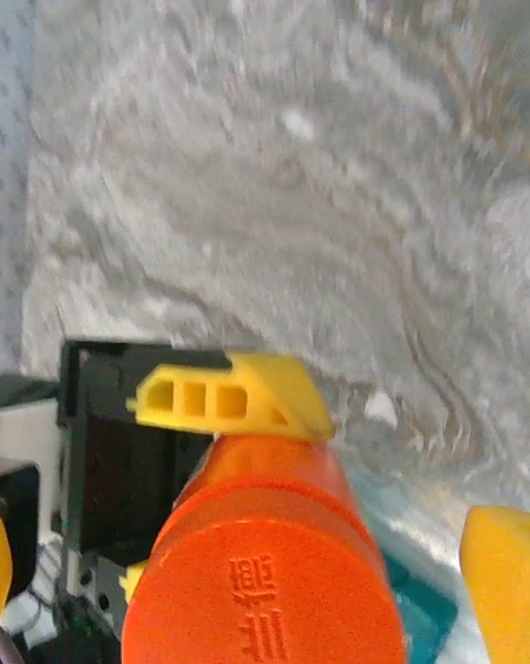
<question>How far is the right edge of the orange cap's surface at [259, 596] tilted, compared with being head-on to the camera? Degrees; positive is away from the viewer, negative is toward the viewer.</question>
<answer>-2</answer>
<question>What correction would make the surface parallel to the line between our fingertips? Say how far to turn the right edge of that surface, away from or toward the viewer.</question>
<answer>Turn it away from the viewer by 5 deg</answer>
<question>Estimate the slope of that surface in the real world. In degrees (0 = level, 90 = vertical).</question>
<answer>44 deg</answer>
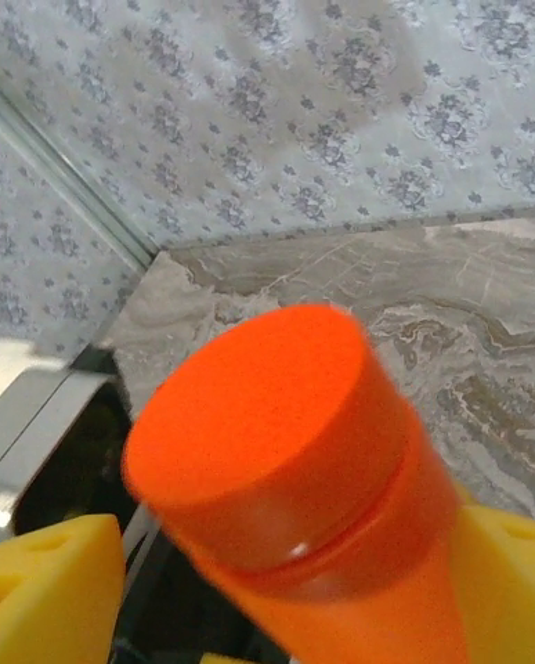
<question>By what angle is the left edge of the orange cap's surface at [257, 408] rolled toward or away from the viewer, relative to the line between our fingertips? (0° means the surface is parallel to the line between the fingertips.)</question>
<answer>Away by 23 deg</answer>
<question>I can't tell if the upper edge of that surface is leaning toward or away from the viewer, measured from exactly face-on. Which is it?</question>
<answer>Away</answer>
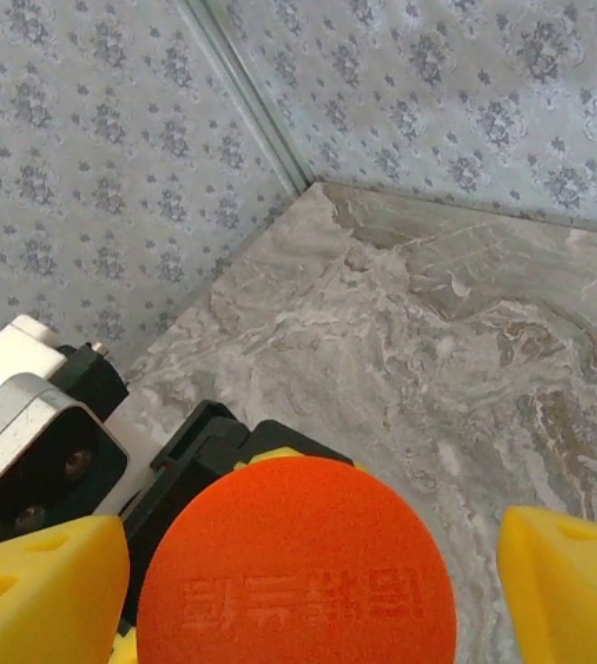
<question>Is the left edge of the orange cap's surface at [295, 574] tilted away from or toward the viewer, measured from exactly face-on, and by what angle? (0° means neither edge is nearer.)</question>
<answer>Away by 4 deg</answer>
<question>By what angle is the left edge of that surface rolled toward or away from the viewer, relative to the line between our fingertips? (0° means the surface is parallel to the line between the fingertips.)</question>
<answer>Away by 2 deg</answer>
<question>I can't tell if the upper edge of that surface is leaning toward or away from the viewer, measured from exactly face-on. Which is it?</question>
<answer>Away</answer>
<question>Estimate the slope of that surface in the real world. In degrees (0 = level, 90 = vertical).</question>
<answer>26 deg</answer>
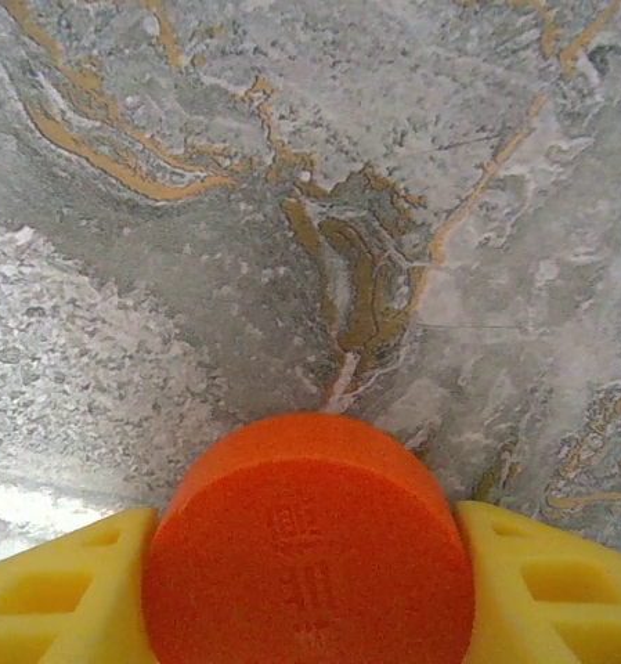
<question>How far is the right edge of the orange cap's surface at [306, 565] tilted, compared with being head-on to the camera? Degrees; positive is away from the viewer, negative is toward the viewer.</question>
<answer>-2</answer>
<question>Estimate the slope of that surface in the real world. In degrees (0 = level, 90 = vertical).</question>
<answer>3 deg</answer>
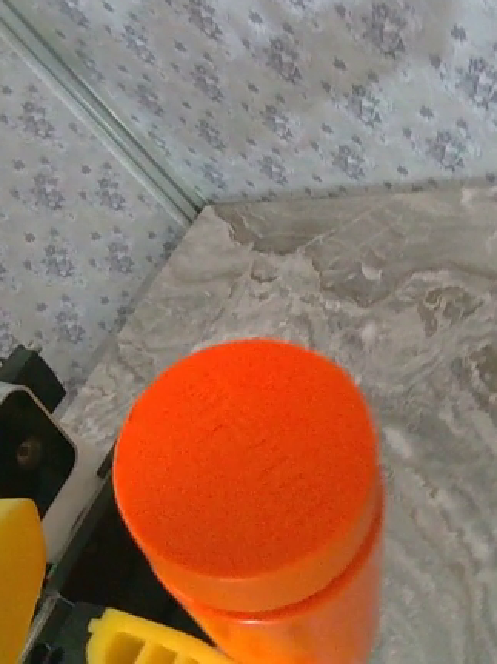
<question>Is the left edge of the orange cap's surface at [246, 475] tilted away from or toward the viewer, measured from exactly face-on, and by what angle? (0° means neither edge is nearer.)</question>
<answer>Away by 9 deg</answer>
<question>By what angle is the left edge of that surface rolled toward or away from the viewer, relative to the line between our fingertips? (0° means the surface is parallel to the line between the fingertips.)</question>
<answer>Away by 5 deg</answer>
